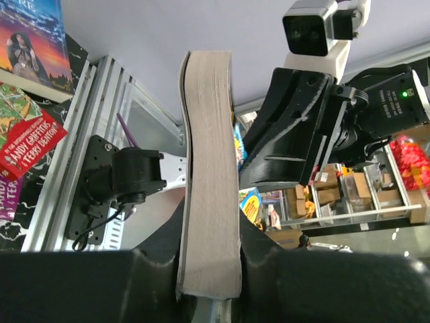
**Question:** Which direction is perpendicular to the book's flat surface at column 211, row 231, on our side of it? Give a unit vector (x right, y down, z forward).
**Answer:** (-0.03, -0.41, -0.91)

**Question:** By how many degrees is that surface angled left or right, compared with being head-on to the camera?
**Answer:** Left by 3 deg.

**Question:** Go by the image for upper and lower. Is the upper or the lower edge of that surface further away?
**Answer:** Upper.

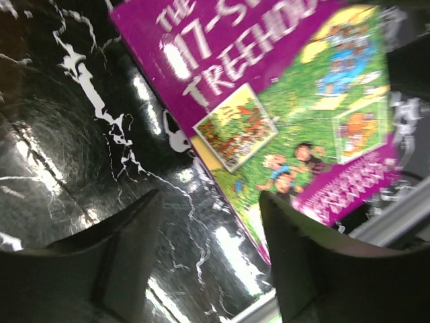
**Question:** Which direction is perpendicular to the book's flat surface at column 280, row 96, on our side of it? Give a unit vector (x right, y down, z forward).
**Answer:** (0.26, 0.37, -0.89)

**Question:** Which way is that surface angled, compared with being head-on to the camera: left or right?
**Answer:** Right.

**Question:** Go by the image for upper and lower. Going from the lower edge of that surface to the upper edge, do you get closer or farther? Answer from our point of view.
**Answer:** Closer.

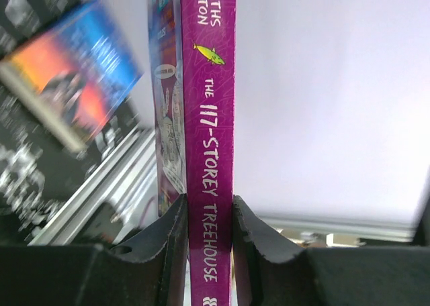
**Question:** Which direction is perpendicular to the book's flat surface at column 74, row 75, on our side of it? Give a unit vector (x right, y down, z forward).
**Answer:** (0.93, -0.02, -0.37)

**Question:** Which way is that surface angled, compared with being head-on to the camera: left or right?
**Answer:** Right.

